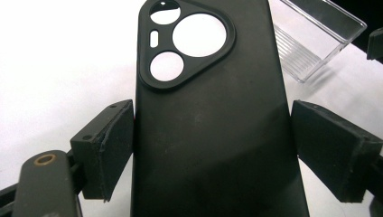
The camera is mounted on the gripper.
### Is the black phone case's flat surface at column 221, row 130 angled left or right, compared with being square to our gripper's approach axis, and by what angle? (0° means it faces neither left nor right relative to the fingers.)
5 deg left

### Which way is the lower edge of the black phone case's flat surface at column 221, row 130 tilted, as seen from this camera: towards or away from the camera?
towards

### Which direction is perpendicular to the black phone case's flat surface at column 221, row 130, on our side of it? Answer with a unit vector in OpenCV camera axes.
[-0.08, -0.25, -0.96]

